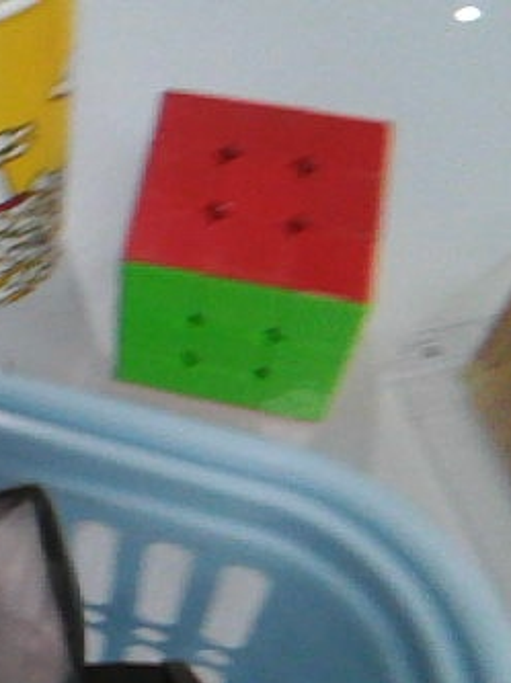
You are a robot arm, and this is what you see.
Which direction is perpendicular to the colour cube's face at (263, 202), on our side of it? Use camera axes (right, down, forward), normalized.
[0.18, -0.55, -0.82]
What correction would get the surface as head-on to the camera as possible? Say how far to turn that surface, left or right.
turn it 13° left
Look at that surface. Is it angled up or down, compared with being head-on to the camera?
up
